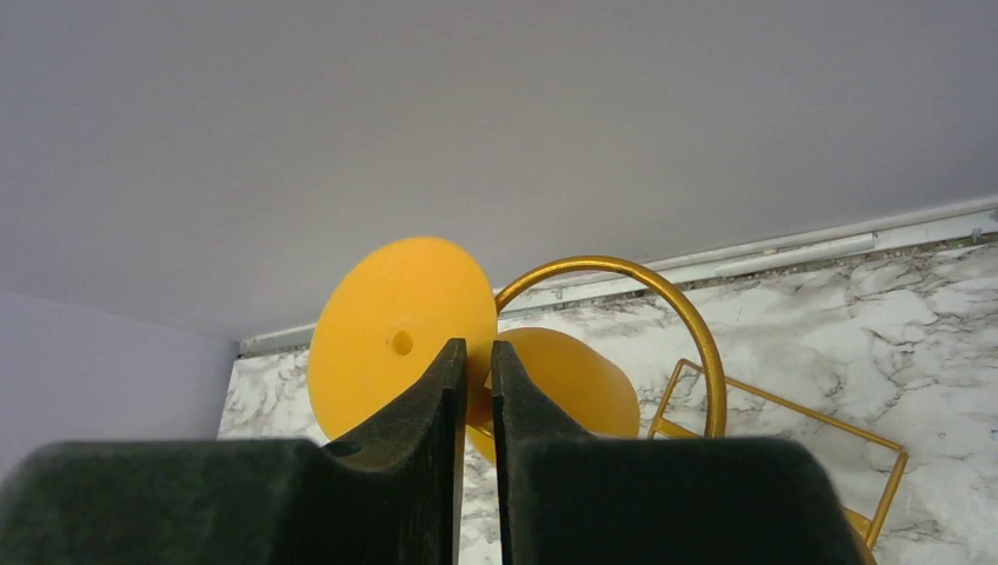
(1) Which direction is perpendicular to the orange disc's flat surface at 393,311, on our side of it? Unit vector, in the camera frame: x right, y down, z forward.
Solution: x=-0.41, y=-0.30, z=-0.86
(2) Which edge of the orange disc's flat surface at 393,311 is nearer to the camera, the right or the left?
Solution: The right edge.
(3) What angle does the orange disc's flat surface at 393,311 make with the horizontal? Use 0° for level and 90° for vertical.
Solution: 12 degrees.
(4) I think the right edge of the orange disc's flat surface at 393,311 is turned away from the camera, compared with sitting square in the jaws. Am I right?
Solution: No.
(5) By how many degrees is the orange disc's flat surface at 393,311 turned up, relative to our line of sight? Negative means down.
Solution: 18
